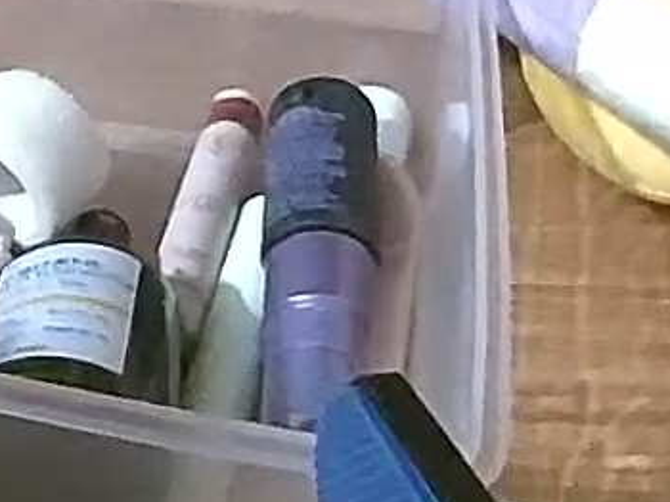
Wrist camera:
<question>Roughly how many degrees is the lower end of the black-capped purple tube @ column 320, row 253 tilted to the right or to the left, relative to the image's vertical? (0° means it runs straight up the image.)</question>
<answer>Left by 2°</answer>
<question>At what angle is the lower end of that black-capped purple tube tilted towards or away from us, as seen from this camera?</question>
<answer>Towards by 32°</answer>
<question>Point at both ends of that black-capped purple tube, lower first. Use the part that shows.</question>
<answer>column 311, row 428 and column 323, row 77</answer>
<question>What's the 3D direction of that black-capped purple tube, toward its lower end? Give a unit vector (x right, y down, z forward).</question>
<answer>[-0.01, 0.85, -0.52]</answer>
